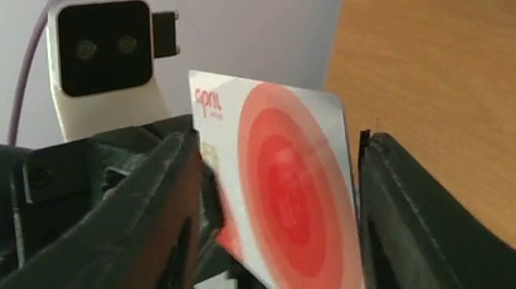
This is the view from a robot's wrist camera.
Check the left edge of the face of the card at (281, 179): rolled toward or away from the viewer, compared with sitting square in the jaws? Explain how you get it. Normal (right, down, forward): (-0.86, 0.23, -0.46)
Line between the fingertips: (1.00, 0.01, -0.04)
Result: Away
